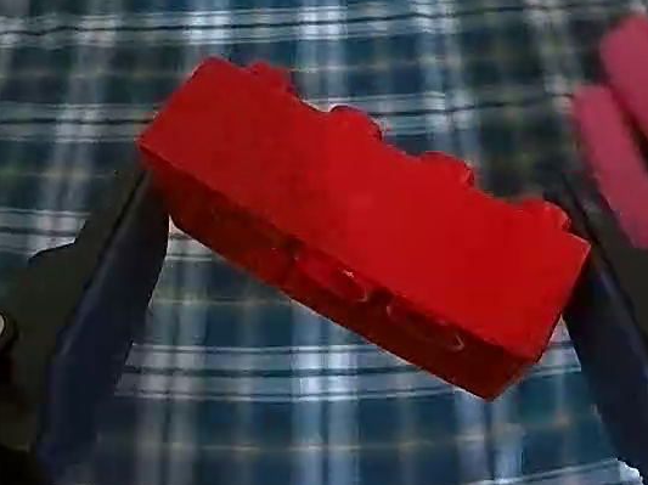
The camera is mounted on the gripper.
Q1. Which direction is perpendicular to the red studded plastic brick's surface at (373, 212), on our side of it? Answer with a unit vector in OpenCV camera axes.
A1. [-0.01, -0.34, -0.94]

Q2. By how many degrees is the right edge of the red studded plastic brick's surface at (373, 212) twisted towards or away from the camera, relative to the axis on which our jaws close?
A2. away by 1°

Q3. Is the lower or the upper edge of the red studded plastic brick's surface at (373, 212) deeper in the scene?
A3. upper

